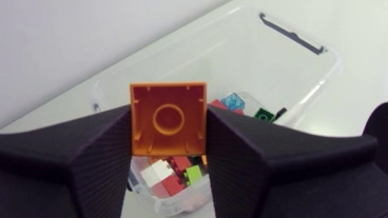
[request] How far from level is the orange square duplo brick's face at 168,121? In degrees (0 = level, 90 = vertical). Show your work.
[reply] Normal (right, down, forward): x=0.09, y=0.16, z=-0.98
Up: x=-0.11, y=-0.58, z=-0.81
Result: 47°
